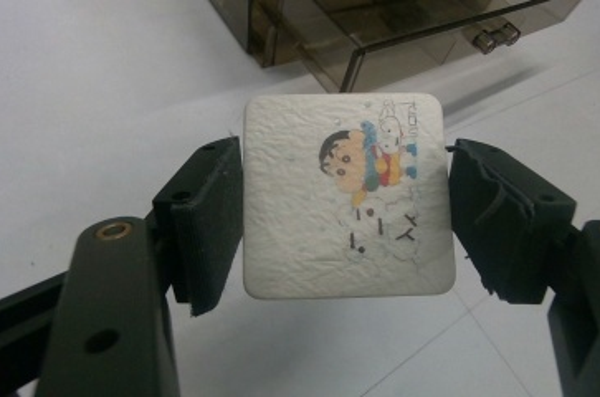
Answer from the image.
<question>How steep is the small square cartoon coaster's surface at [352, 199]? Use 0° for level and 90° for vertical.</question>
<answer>20 degrees</answer>
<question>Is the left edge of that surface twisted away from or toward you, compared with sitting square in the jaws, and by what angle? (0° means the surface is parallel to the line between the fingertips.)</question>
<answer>toward by 2 degrees</answer>
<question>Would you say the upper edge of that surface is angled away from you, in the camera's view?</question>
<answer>yep</answer>
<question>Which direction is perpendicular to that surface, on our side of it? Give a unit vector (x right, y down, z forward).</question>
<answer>x=-0.02, y=-0.23, z=-0.97</answer>
